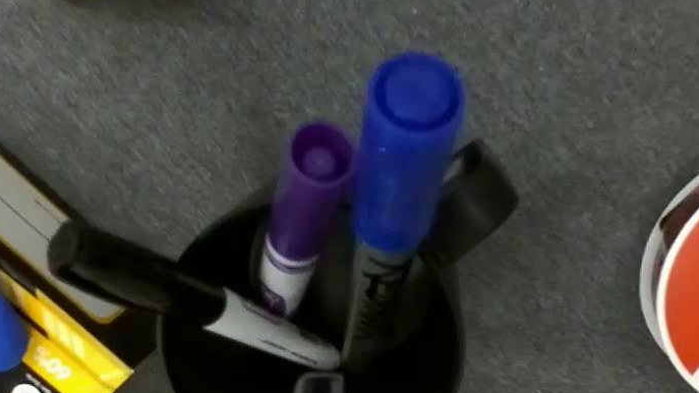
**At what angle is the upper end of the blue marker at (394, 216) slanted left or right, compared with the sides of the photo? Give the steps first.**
Ends: upper (427, 54); lower (363, 368)
Result: 12 deg right

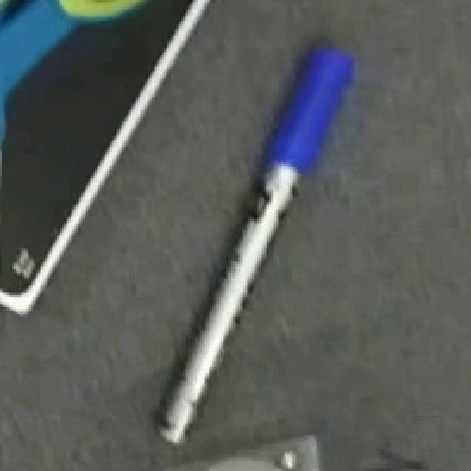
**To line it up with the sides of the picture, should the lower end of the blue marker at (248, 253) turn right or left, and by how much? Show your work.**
Ends: lower (168, 441); upper (335, 50)
Result: turn it 23 deg right

